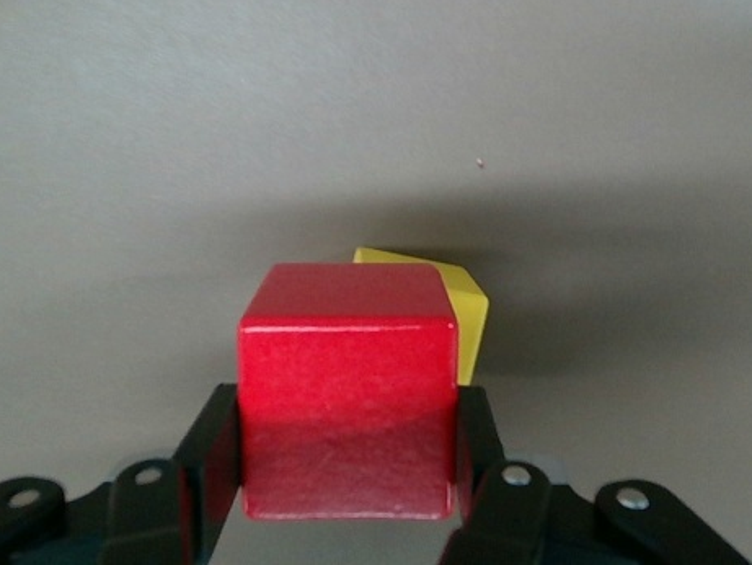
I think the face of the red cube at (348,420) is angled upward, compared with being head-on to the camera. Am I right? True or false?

False.

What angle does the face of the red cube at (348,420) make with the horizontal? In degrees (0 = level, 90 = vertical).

3°.

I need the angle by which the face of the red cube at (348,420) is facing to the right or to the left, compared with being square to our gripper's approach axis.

Right by 1°.

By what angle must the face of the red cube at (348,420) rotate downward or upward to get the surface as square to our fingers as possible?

Turn it up by 2°.

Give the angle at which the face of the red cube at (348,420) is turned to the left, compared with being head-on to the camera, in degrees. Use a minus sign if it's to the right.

3

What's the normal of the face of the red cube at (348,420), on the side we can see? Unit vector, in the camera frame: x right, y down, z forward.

(0.00, 0.27, -0.96)

